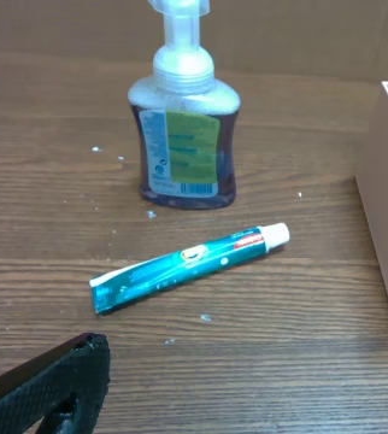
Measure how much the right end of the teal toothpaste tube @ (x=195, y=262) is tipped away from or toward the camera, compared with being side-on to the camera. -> away from the camera by 7 degrees
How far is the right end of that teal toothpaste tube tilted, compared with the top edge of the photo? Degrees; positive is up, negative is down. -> 19
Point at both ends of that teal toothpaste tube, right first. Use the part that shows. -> (x=288, y=230) and (x=91, y=298)
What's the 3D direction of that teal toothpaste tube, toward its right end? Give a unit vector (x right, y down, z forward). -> x=0.94, y=-0.29, z=0.15
